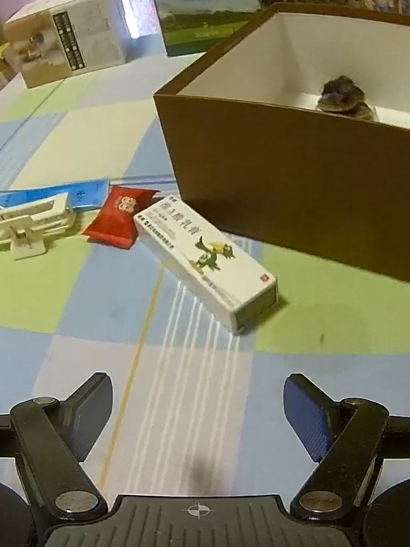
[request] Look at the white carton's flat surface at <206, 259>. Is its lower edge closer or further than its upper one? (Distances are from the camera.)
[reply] Closer.
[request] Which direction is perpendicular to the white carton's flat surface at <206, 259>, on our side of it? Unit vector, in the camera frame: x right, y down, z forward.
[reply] [-0.17, -0.64, -0.75]
